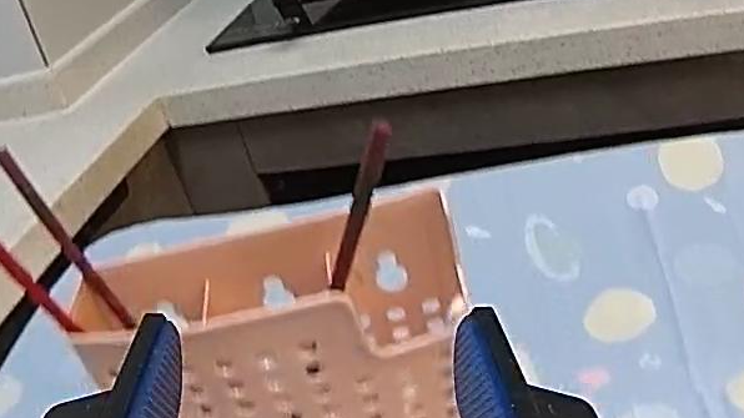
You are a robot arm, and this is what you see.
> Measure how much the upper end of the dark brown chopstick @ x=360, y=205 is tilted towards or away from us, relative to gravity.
Towards us by 2°.
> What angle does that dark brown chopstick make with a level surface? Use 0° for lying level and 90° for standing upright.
62°.
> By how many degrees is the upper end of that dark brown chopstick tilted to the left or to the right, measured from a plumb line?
To the right by 28°.
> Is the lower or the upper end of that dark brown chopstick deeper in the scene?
The lower end.
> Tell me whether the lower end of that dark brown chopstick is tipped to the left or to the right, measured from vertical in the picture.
To the left.
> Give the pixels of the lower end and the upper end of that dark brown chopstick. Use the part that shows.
x=335, y=291 and x=384, y=120
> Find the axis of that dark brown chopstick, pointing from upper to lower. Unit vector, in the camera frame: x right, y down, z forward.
[-0.25, 0.84, 0.49]
